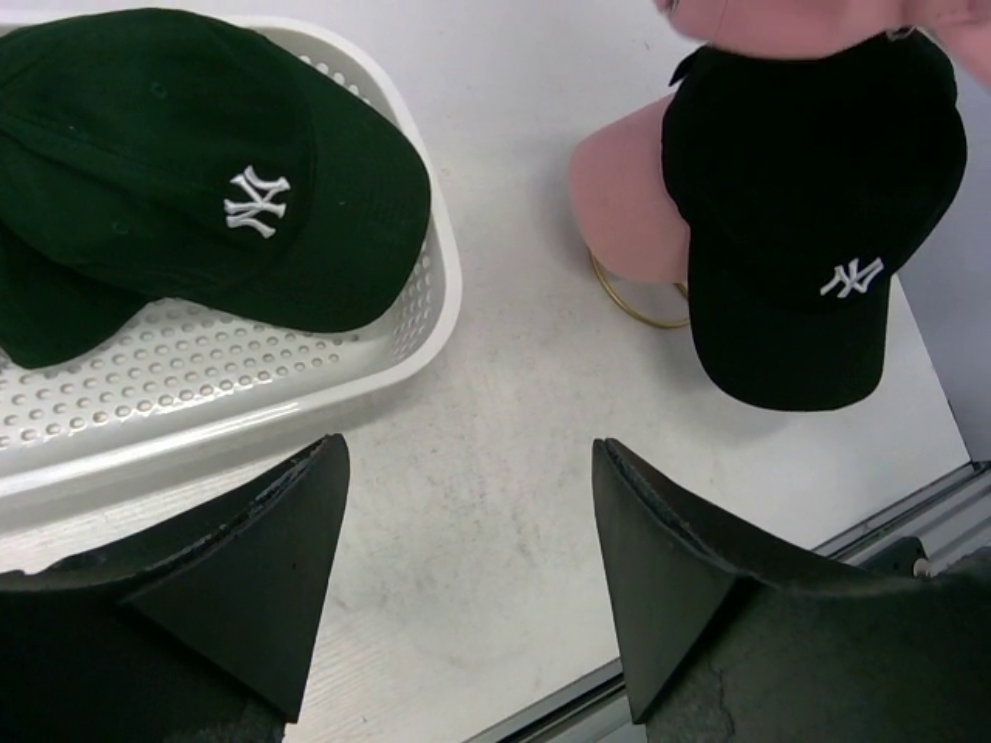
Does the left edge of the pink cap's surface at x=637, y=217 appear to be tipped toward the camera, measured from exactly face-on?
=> no
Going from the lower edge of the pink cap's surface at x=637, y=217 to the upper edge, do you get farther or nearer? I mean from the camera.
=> nearer
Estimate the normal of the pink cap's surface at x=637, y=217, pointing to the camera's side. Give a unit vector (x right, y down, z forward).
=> (-0.45, 0.38, -0.81)
